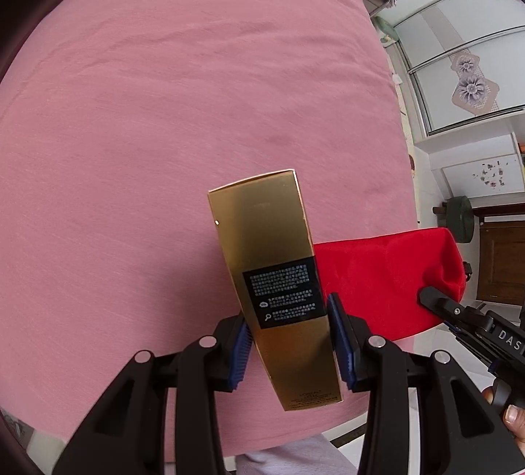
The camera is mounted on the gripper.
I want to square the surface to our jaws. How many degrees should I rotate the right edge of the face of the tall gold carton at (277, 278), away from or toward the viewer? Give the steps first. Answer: Normal (right, down, forward): [-0.09, 0.16, -0.98]
Line between the fingertips: [0.99, 0.00, -0.12]
Result: Turn it 1 degree toward the viewer
